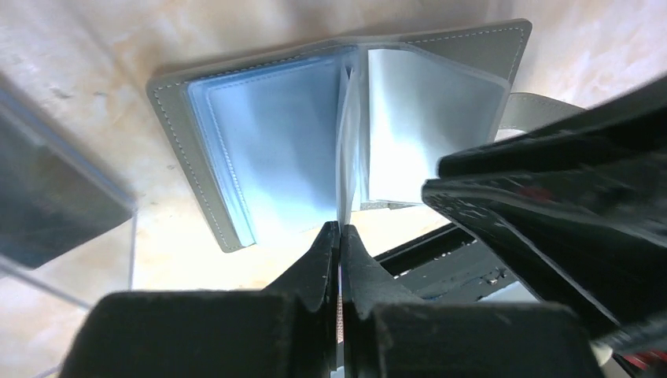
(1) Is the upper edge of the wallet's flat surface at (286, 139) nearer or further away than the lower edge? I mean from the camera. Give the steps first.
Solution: Normal (right, down, forward): (0.29, 0.62, -0.73)
Result: Nearer.
